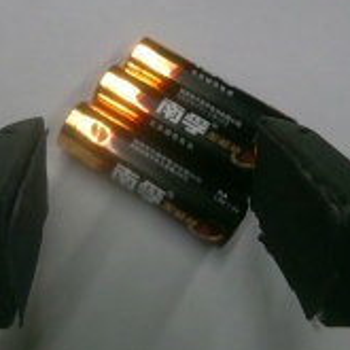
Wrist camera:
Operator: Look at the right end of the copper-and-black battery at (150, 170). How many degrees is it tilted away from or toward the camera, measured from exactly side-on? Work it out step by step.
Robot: Ends: right (237, 226); left (68, 117)
Axis, left to right (right, down, forward): x=0.84, y=0.54, z=-0.05
Result: Toward the camera by 6 deg.
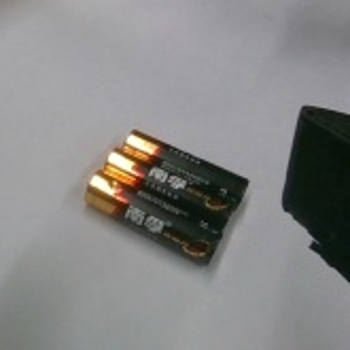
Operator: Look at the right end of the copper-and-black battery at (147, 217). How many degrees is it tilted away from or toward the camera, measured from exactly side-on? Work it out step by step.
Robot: Ends: right (213, 252); left (87, 185)
Axis, left to right (right, down, forward): x=0.90, y=0.43, z=-0.10
Result: Toward the camera by 6 deg.
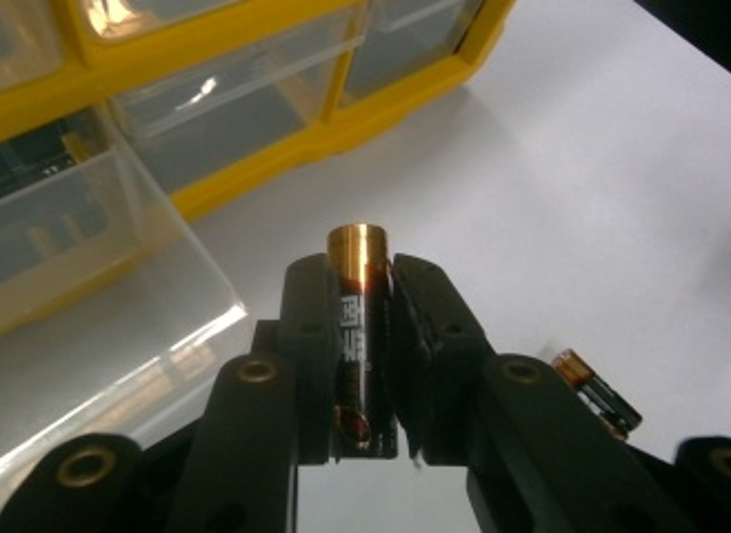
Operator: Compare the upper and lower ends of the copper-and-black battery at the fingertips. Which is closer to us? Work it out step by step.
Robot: Ends: upper (361, 224); lower (365, 456)
Axis, lower to upper (right, down, forward): x=-0.02, y=-0.87, z=0.48
Result: The lower end.
